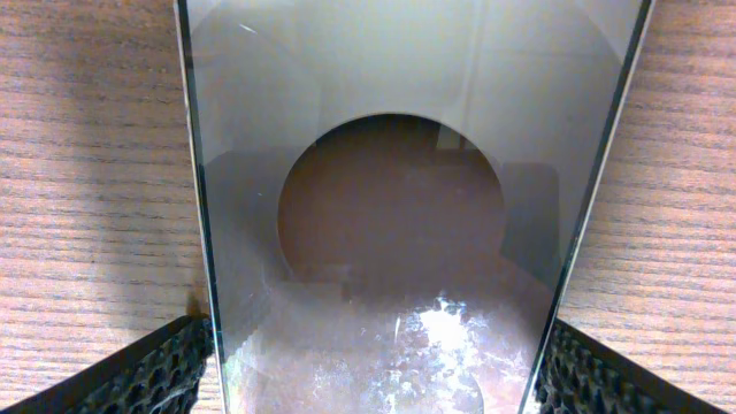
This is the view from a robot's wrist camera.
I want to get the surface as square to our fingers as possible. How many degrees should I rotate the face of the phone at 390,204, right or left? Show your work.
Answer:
Normal (right, down, forward): [0.02, 0.36, -0.93]
Fingers: [0.01, -0.44, 0.90]
Result: turn it left by 2 degrees
